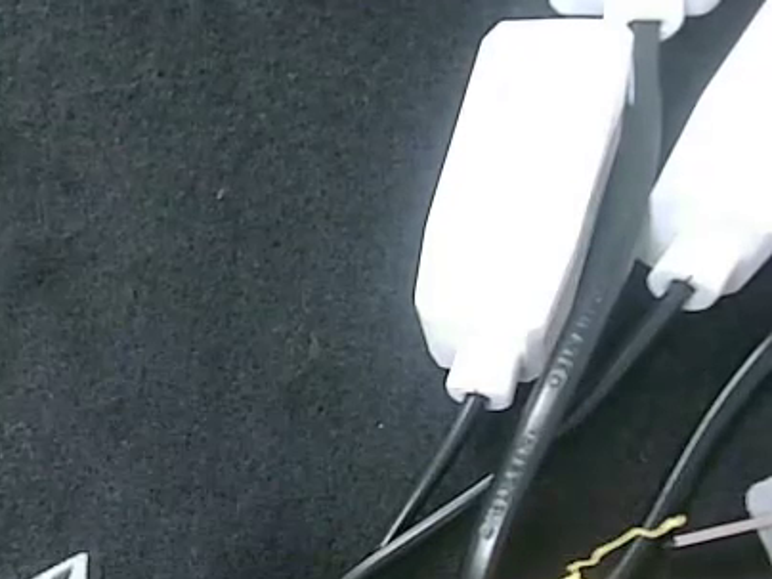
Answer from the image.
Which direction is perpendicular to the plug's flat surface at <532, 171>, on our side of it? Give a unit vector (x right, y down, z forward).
[-0.03, -0.36, -0.93]
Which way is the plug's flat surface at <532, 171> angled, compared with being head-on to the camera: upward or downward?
Up
